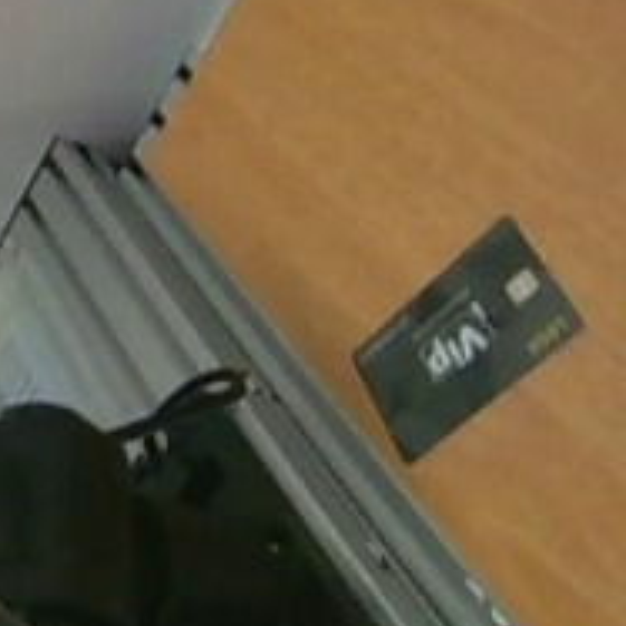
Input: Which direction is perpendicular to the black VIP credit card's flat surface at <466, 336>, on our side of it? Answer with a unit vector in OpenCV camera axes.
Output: (-0.75, -0.21, -0.62)
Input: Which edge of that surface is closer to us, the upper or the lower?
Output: lower
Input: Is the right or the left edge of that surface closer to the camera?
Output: right
